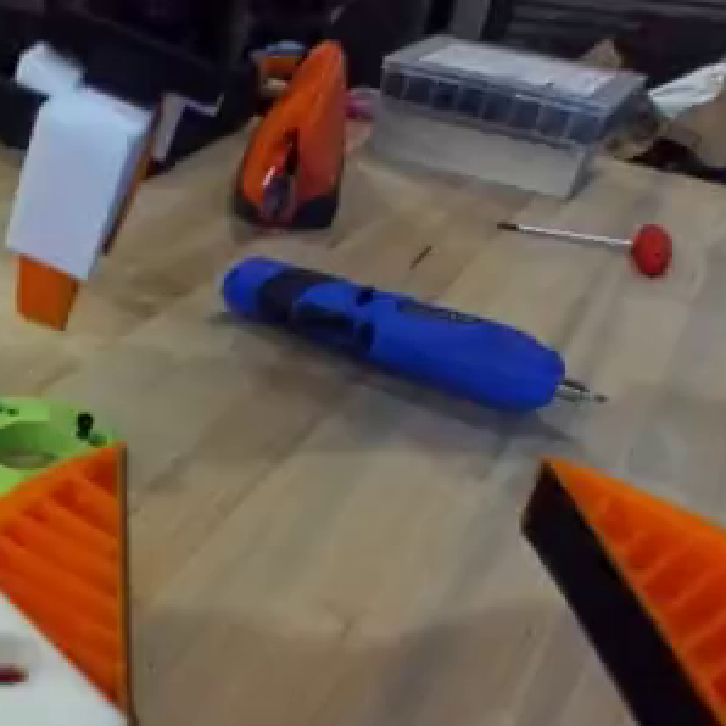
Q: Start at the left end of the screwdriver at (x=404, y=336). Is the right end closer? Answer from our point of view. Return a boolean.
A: true
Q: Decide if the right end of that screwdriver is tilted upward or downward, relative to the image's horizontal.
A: down
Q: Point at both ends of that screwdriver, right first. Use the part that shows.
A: (x=602, y=403) and (x=225, y=276)
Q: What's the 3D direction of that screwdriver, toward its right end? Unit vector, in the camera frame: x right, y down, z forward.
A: (0.90, 0.35, -0.26)
